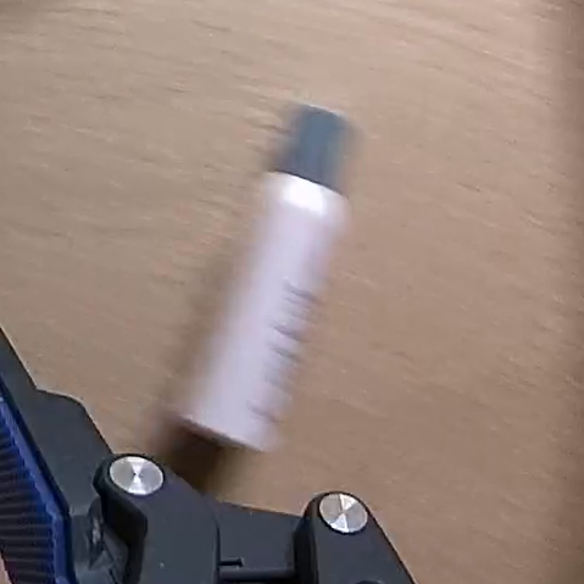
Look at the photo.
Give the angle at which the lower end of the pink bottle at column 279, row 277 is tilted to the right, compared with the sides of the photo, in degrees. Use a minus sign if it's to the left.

-17

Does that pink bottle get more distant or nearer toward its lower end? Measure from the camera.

nearer

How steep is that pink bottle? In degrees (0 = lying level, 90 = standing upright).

4 degrees

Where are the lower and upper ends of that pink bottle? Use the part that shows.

column 219, row 440 and column 321, row 109

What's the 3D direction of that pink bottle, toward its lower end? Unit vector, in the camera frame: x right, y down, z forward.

[-0.28, 0.91, -0.29]

